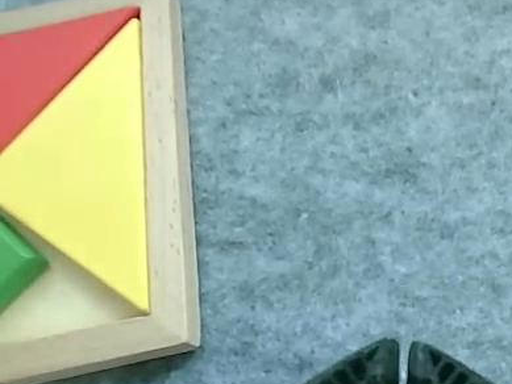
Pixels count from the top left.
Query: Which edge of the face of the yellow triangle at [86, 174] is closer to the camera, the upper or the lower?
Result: The lower edge
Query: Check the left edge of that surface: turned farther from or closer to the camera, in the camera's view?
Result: Farther from the camera
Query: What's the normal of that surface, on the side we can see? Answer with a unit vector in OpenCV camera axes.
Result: x=-0.30, y=-0.42, z=-0.85
